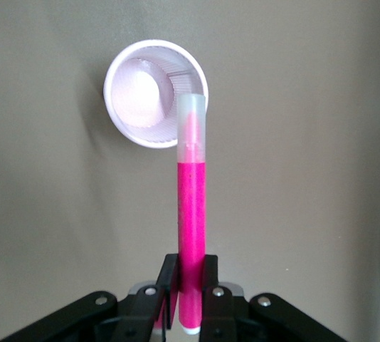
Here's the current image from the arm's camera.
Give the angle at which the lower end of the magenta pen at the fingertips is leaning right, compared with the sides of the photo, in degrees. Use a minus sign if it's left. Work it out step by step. Ends: lower (191, 333); upper (192, 94)
Result: 0
